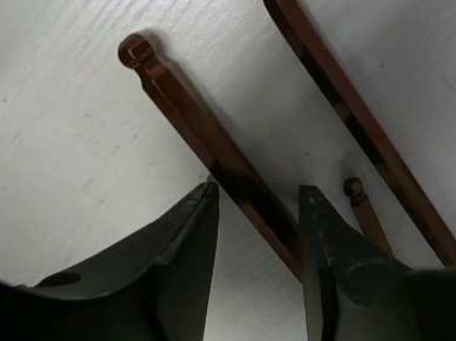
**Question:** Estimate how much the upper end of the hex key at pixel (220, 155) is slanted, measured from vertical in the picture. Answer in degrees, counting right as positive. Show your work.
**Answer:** Ends: upper (126, 38); lower (311, 269)
Result: -39

